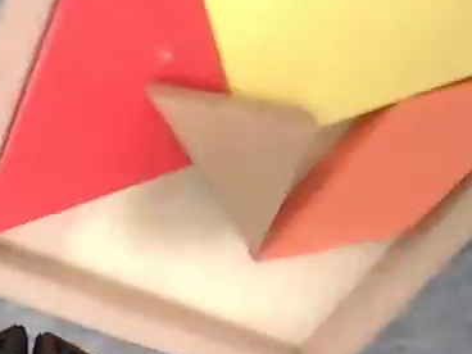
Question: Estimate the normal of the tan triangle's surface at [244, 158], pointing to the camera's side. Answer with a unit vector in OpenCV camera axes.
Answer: [0.11, 0.54, -0.83]

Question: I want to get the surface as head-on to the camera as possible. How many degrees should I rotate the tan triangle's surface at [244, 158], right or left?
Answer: turn it left by 8 deg

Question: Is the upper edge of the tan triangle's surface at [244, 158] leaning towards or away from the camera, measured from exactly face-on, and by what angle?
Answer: towards the camera by 31 deg

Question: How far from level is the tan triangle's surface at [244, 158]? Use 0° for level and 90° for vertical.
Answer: 8 deg

